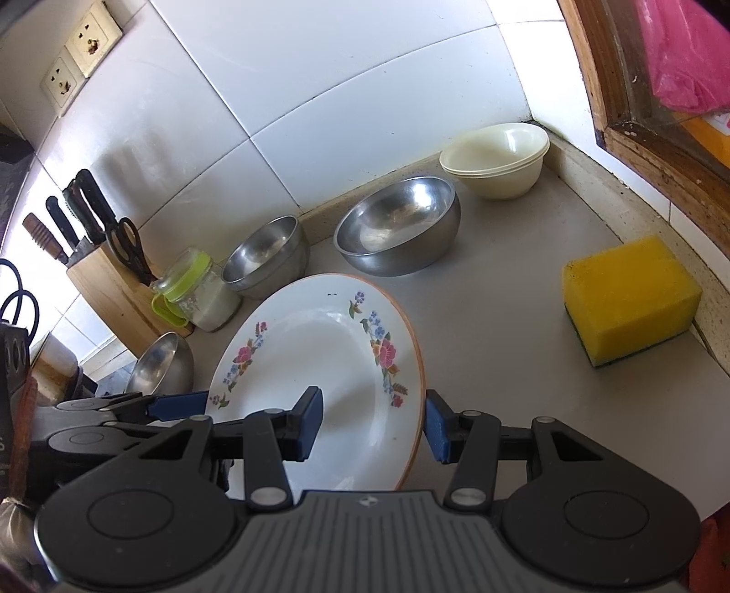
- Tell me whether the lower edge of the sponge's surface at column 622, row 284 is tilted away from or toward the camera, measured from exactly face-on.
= Toward the camera.
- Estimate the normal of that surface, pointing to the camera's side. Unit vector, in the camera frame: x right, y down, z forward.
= x=-0.47, y=-0.64, z=-0.60
